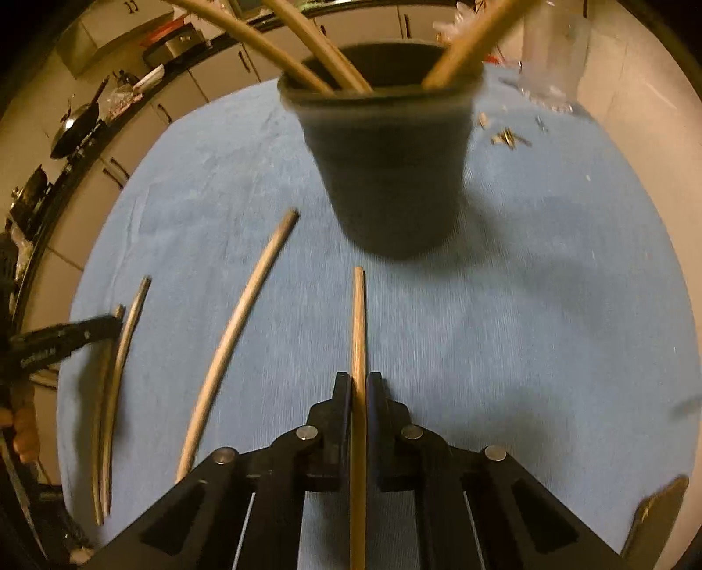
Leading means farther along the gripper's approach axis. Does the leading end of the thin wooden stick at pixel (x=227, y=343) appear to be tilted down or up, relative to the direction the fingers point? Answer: up
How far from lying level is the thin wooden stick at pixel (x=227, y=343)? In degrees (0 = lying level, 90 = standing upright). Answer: 0°
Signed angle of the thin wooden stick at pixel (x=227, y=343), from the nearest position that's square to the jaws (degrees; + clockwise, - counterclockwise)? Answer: 24
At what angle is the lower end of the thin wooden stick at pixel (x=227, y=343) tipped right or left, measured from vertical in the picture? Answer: left by 23°
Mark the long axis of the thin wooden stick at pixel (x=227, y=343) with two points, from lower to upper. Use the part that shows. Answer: (x=180, y=484) and (x=295, y=210)
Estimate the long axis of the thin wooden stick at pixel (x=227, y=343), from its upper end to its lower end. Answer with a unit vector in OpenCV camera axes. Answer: (-0.36, 0.87, -0.34)
